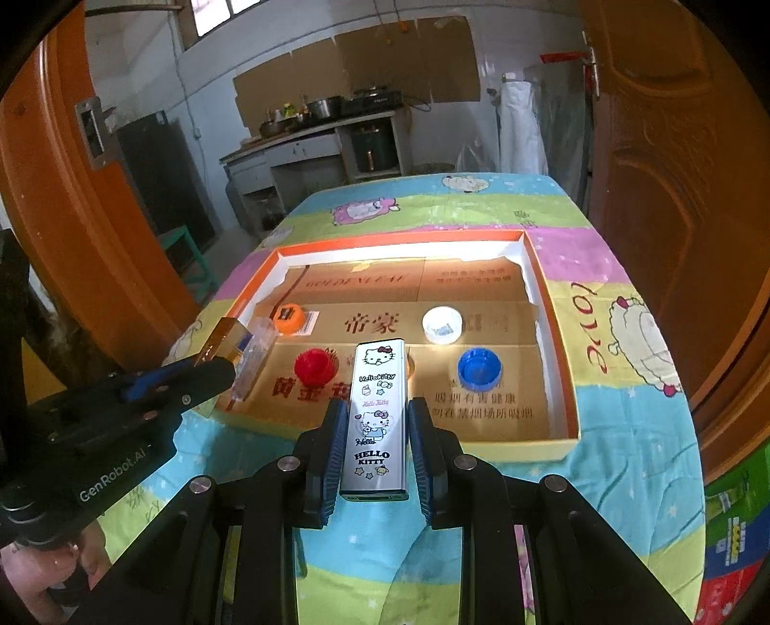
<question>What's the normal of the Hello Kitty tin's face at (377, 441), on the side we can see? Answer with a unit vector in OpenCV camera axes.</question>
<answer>(-0.17, -0.65, -0.74)</answer>
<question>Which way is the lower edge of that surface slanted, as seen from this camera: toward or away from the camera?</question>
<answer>toward</answer>
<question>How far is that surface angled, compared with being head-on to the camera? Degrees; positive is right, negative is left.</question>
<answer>-12</answer>
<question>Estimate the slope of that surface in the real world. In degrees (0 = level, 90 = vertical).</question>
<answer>7°</answer>
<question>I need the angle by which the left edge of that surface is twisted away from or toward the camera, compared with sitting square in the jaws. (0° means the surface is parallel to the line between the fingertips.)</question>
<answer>away by 11°</answer>
